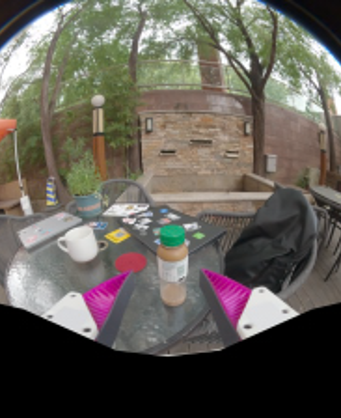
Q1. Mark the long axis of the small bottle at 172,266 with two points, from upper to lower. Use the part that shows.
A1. 172,226 and 173,305

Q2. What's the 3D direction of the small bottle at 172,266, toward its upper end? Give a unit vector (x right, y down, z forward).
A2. [-0.02, -0.96, -0.29]

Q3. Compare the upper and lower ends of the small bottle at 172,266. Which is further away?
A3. lower

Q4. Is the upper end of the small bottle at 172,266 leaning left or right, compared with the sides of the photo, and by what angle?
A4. 1 deg left

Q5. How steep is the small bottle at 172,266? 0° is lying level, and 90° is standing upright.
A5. 86 deg

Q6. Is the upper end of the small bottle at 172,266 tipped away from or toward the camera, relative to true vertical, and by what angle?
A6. 4 deg away

